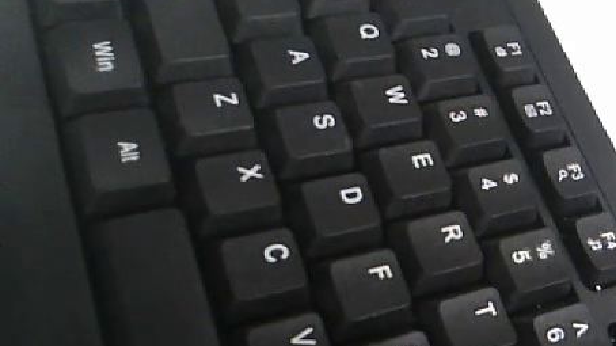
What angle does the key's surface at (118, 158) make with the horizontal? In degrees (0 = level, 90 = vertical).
2 degrees.

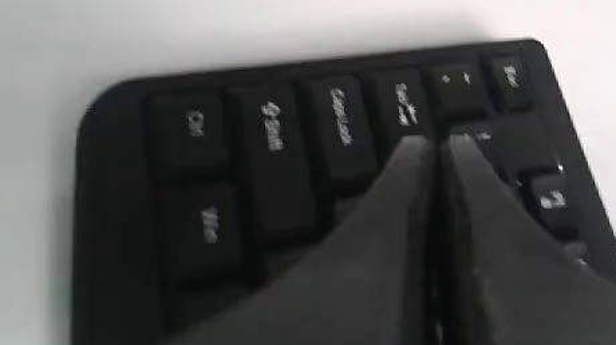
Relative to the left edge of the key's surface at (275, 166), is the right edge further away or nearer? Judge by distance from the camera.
Further away.

